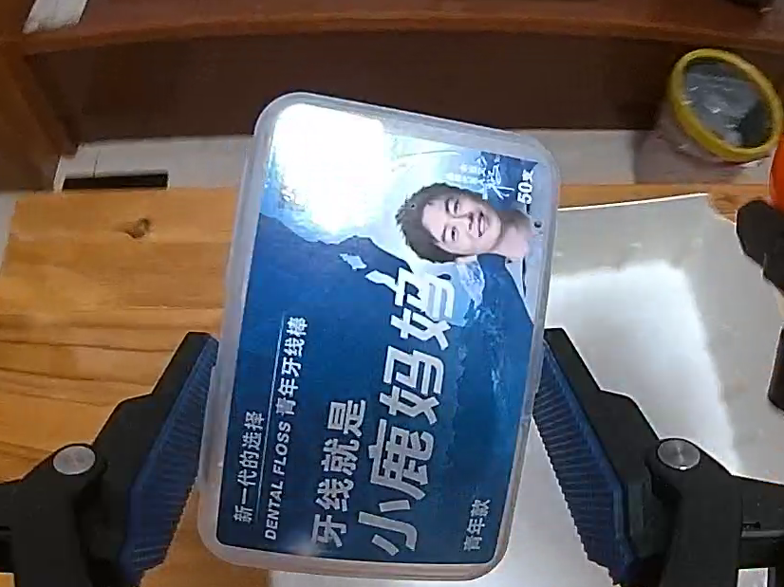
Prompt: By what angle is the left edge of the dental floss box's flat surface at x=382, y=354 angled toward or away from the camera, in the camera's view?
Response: 9° toward the camera

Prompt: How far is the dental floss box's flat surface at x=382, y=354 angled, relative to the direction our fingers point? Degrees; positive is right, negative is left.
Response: 7

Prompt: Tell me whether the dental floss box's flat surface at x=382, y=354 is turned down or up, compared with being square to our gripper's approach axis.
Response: Up

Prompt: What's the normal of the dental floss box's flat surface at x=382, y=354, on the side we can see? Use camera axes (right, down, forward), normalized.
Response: [0.16, -0.01, -0.99]

